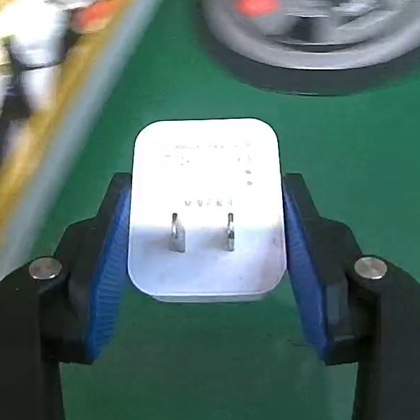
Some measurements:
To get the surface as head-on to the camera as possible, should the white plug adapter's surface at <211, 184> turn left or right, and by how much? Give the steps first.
Normal (right, down, forward): (-0.10, -0.28, -0.95)
Result: turn it right by 6°
